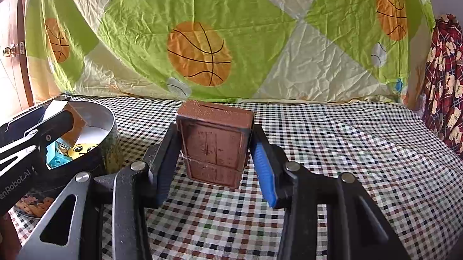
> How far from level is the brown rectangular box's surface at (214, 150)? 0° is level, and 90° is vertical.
82°
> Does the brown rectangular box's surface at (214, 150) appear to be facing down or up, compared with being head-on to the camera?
Down
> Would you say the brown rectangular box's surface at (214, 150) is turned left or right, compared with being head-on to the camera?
Left
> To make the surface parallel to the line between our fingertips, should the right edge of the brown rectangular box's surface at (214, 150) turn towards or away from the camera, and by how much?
Turn it away from the camera by 13°
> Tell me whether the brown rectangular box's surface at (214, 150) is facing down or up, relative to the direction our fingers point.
Down
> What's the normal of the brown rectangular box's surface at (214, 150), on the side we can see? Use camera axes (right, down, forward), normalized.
x=-0.14, y=0.62, z=-0.77
